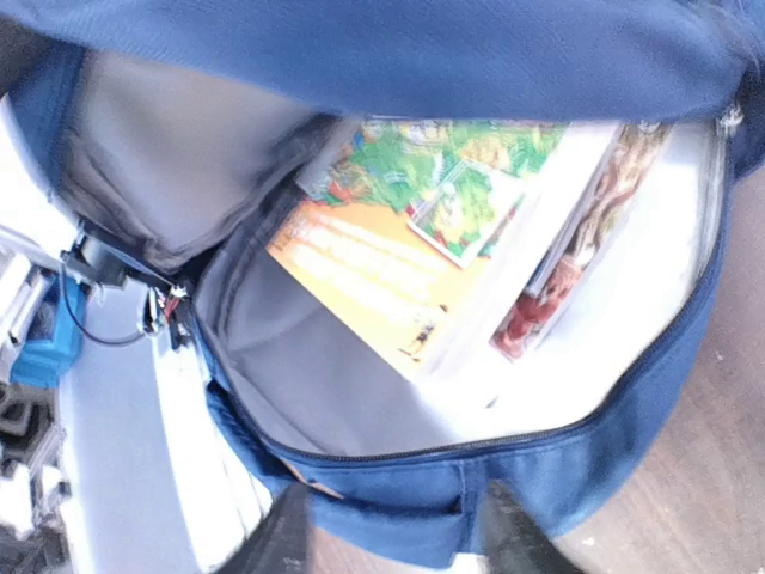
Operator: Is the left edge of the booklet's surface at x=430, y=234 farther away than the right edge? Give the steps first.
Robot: Normal (right, down, forward): x=-0.54, y=-0.38, z=-0.75
Result: yep
